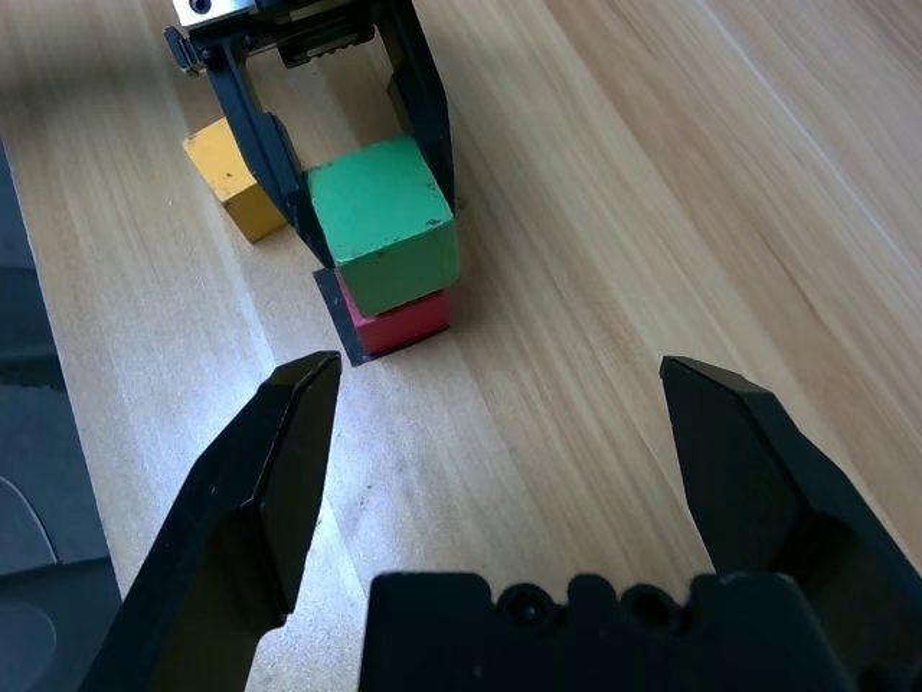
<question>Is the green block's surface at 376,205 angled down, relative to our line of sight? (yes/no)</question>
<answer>no</answer>
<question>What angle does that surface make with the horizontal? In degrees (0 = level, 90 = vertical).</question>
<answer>8 degrees</answer>
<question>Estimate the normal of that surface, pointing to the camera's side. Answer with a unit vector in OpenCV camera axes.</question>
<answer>x=-0.05, y=-0.45, z=-0.89</answer>
